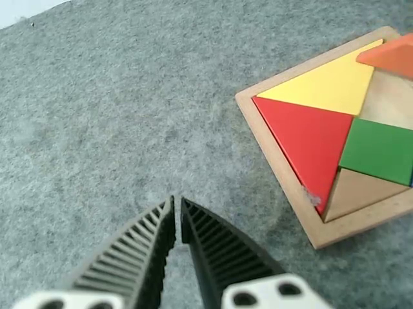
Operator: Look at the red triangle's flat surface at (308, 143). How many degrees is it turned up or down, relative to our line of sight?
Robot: up by 30 degrees
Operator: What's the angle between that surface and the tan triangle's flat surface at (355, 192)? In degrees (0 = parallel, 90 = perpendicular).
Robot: 2 degrees
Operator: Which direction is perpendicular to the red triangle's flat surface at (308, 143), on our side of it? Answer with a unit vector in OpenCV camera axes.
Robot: x=-0.28, y=-0.47, z=-0.84
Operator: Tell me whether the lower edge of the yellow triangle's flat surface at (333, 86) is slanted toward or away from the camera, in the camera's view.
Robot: toward the camera
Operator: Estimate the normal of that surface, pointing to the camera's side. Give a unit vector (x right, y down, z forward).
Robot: x=-0.27, y=-0.48, z=-0.83
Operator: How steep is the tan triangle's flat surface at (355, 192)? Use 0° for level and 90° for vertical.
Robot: 2 degrees
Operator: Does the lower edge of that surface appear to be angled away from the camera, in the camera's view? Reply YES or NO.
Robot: NO
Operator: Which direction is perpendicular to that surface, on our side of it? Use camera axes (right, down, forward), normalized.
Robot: x=-0.28, y=-0.44, z=-0.85
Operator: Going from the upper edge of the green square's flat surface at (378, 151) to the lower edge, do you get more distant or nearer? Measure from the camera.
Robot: nearer
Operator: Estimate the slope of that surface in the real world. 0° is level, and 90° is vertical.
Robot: 1 degree
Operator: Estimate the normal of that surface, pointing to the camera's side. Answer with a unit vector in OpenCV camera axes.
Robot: x=-0.27, y=-0.46, z=-0.85
